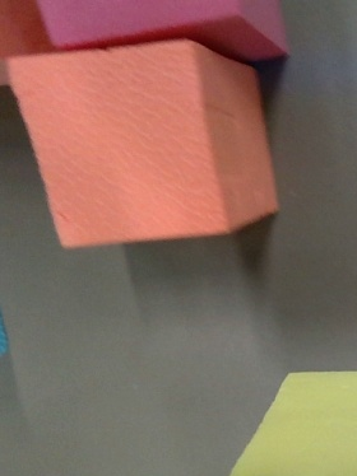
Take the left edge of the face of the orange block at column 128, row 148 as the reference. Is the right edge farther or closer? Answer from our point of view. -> Closer
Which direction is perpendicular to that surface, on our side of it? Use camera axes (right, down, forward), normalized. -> x=-0.42, y=0.15, z=-0.90
